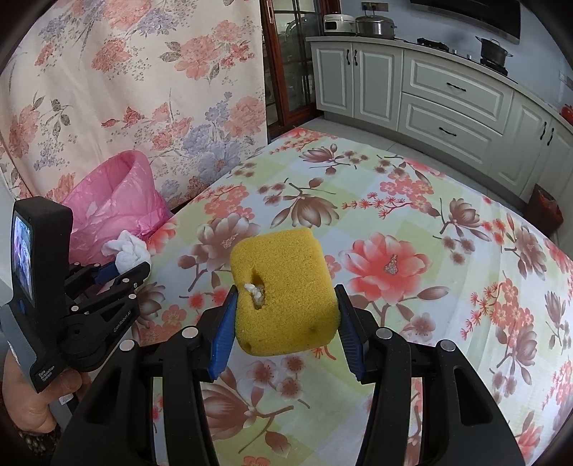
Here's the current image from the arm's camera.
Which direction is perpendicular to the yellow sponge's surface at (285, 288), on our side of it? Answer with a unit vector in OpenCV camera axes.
x=-0.10, y=-0.54, z=-0.84

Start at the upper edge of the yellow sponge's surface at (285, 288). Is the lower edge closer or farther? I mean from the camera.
Closer.

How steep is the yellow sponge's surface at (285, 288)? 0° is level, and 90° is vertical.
7°.

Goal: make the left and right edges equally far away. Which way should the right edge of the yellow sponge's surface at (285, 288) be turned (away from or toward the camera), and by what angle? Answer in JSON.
{"turn": "away", "degrees": 7}

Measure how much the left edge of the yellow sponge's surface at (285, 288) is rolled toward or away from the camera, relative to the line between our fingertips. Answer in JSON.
{"direction": "away", "degrees": 6}

